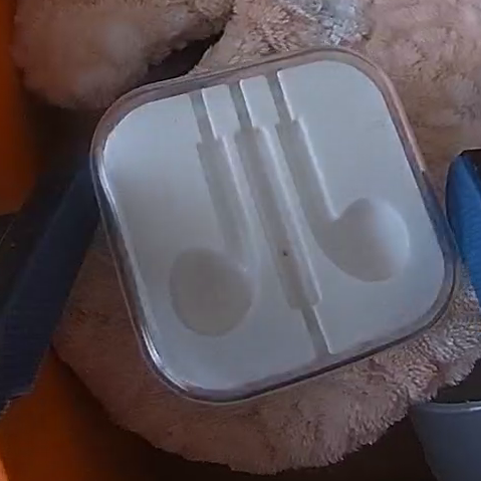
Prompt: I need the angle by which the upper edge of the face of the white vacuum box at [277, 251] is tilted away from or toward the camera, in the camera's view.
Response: Away from the camera by 5 degrees.

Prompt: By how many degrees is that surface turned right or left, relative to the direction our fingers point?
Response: Right by 5 degrees.

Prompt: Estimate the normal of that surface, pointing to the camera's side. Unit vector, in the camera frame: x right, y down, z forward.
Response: [0.03, -0.10, -0.99]

